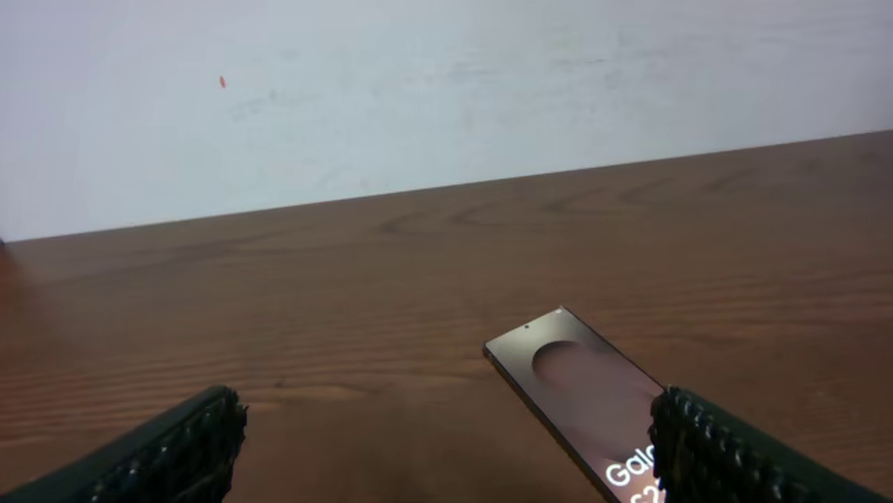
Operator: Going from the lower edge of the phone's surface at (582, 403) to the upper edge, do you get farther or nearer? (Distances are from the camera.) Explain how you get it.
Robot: Normal (right, down, forward): (-0.13, -0.83, -0.54)
Result: Farther
